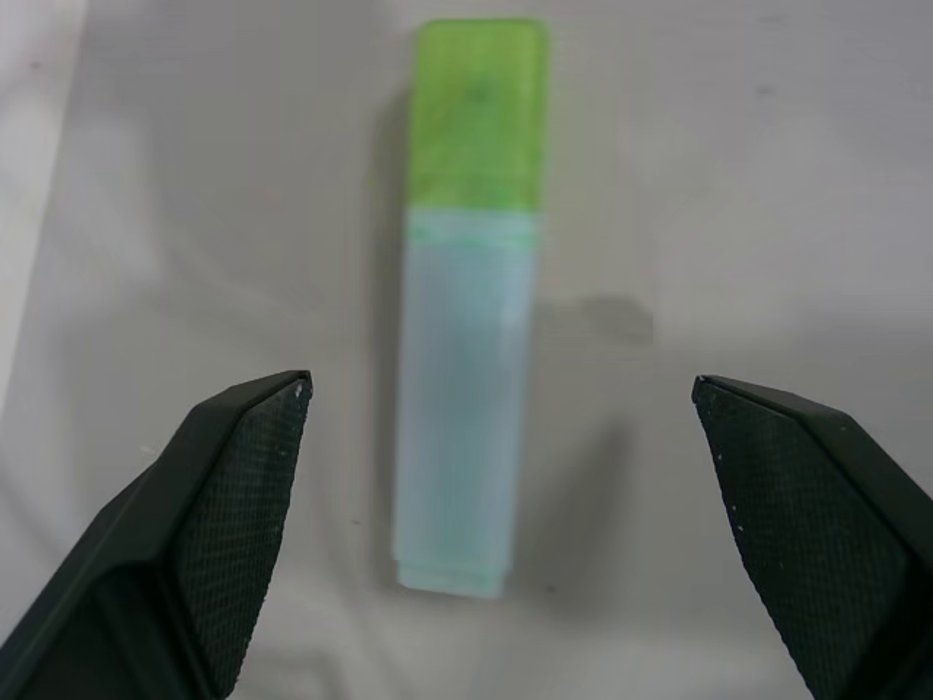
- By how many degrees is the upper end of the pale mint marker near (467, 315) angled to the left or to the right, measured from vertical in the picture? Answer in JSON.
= {"direction": "right", "degrees": 2}
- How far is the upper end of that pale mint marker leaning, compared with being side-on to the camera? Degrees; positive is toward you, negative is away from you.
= 6
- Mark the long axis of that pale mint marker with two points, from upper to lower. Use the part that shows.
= (479, 18) and (455, 595)
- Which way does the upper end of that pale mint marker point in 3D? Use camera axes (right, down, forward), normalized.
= x=0.04, y=-0.99, z=-0.14
